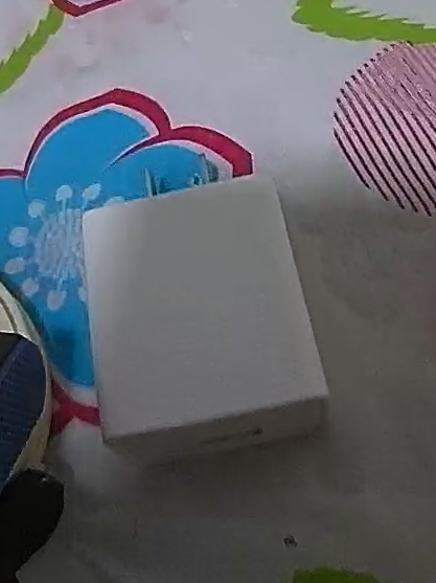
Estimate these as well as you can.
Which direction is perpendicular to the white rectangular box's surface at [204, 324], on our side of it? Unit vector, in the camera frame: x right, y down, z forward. (-0.16, -0.42, -0.89)
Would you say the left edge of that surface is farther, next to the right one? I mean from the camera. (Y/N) Y
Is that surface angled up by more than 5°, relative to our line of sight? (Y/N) Y
